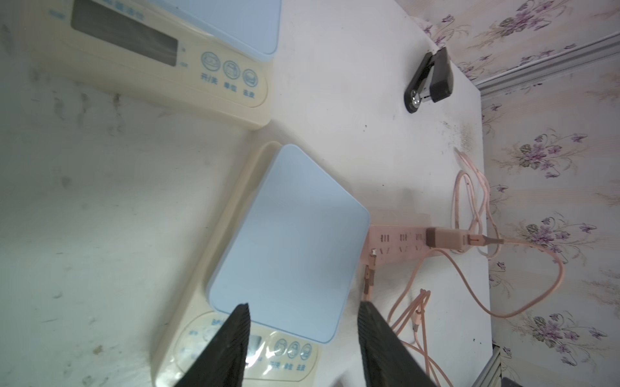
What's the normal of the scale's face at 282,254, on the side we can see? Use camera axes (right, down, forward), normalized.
x=0.62, y=-0.01, z=-0.79

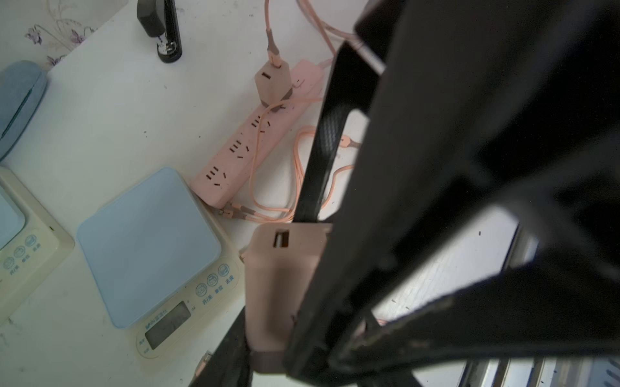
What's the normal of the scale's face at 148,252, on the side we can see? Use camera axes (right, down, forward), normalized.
x=0.03, y=-0.29, z=-0.96

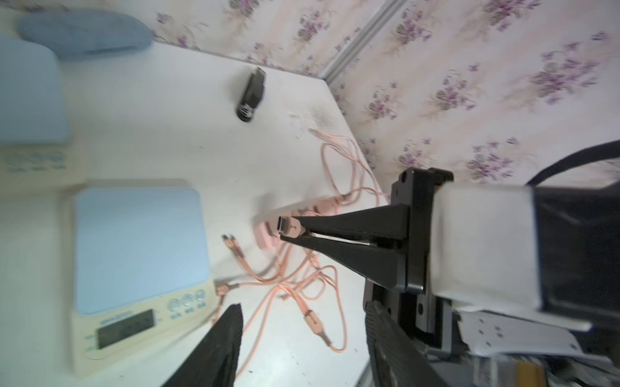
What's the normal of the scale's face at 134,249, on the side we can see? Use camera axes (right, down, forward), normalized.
x=0.66, y=-0.39, z=-0.64

